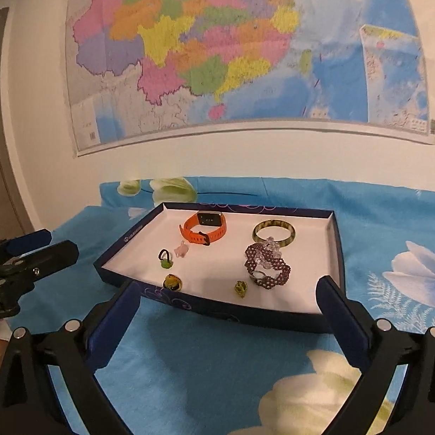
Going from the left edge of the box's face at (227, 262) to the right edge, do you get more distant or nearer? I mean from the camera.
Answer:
Nearer.
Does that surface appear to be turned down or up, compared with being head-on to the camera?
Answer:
Up.
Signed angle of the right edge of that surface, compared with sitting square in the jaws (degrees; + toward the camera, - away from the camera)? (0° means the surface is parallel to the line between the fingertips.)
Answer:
7
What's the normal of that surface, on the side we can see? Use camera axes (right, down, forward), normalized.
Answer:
[-0.14, -0.86, -0.50]
